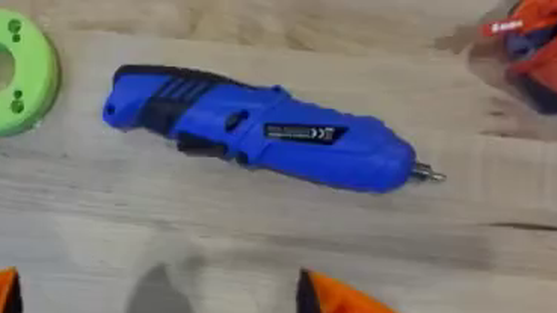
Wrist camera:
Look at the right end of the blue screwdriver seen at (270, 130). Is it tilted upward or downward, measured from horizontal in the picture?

downward

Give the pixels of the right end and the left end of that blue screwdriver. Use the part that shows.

(444, 180) and (109, 85)

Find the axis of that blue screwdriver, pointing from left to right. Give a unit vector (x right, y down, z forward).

[0.96, 0.30, 0.01]

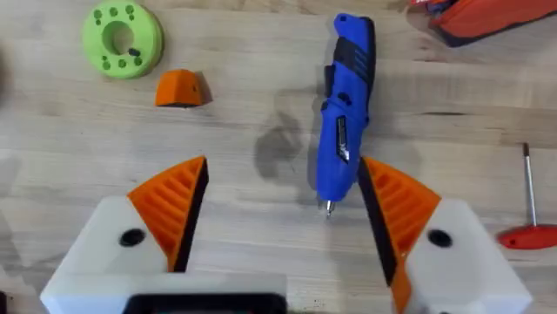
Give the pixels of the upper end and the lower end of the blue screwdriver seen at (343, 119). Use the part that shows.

(360, 14) and (327, 216)

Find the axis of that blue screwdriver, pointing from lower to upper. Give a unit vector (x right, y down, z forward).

[0.14, -0.98, -0.10]

